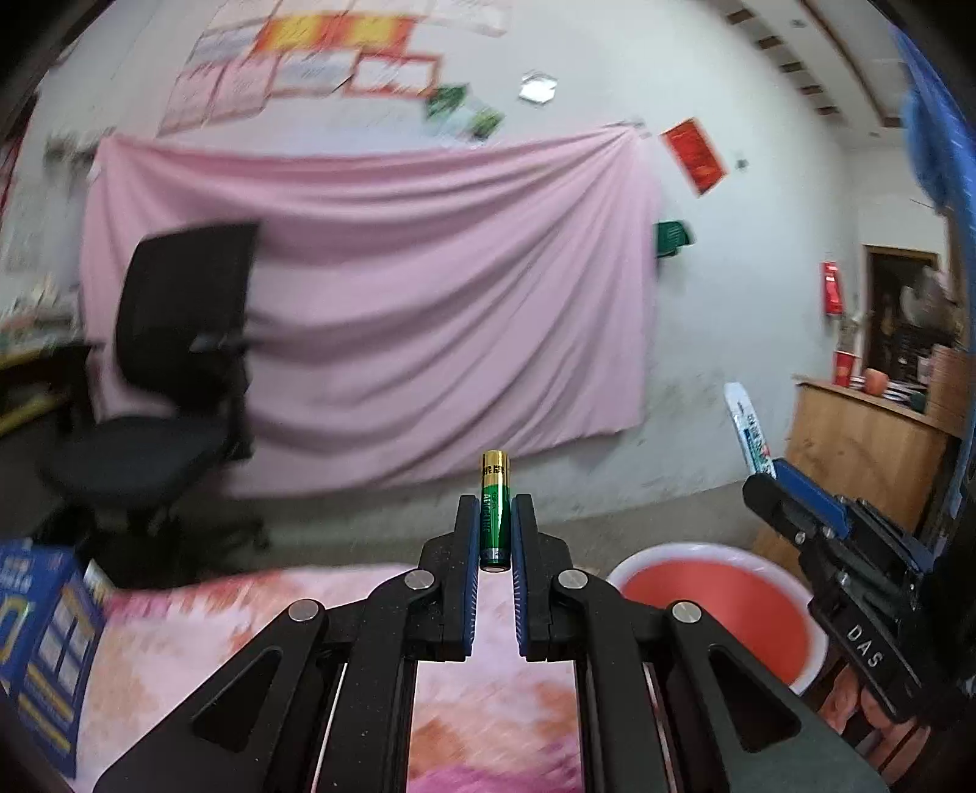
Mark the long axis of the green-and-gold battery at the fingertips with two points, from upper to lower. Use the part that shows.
(497, 450) and (494, 571)

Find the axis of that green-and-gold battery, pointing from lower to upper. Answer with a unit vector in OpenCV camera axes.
[0.04, -0.60, 0.80]

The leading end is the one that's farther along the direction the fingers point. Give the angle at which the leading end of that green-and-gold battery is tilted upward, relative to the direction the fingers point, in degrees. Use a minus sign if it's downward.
24

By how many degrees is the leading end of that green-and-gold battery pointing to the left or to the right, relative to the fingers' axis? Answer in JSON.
{"direction": "right", "degrees": 3}

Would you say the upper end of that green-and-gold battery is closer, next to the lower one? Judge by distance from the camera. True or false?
false

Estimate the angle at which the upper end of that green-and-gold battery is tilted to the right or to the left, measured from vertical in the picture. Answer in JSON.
{"direction": "right", "degrees": 2}

